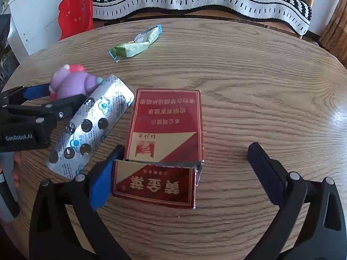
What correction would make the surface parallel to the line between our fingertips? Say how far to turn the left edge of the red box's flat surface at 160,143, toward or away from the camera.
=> 0 deg
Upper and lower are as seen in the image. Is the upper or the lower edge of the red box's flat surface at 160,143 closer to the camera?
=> the lower edge
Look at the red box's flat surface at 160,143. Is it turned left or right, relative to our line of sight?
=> left
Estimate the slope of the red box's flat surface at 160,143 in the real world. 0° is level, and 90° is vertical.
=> 1 deg
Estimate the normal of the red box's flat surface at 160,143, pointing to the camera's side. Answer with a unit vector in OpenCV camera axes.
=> x=-0.08, y=-0.45, z=-0.89
